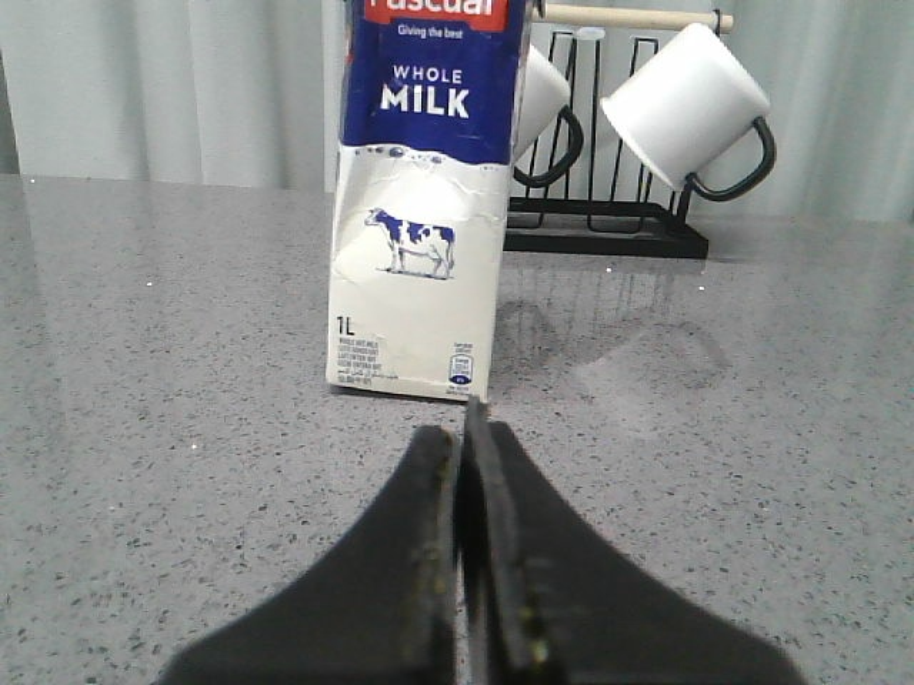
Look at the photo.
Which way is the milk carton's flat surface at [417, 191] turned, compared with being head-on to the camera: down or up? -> Down
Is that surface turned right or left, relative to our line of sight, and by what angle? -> 11 degrees left
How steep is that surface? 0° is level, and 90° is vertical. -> 88 degrees
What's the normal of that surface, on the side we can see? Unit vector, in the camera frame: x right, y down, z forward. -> [-0.14, 0.37, -0.92]
